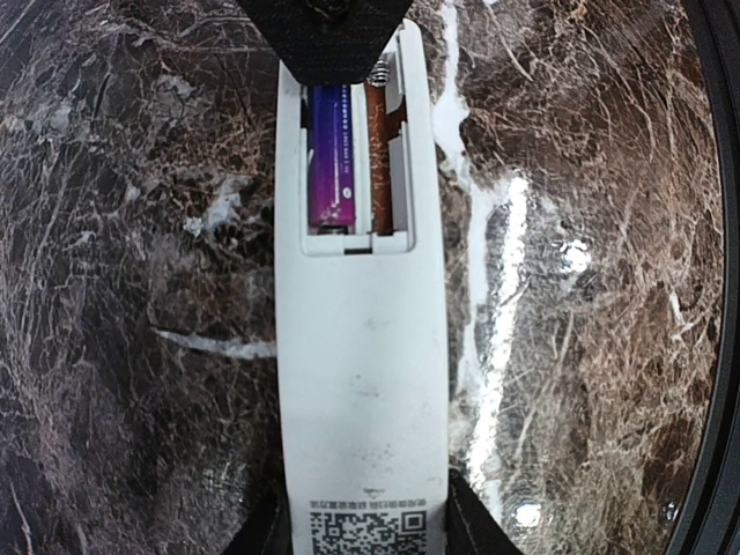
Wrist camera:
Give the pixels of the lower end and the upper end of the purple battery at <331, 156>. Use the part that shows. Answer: <332, 226> and <331, 86>
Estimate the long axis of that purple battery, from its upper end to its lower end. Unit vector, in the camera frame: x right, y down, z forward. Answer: x=0.02, y=1.00, z=-0.08
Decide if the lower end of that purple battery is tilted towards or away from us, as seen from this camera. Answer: Towards
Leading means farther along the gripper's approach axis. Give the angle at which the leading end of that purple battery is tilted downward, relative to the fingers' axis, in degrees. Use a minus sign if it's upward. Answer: -62
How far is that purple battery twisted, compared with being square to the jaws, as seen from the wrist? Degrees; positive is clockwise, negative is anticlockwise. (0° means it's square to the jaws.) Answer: 0
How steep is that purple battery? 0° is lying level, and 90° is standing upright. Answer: 1 deg
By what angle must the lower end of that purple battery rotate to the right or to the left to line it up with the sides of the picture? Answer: 0 deg
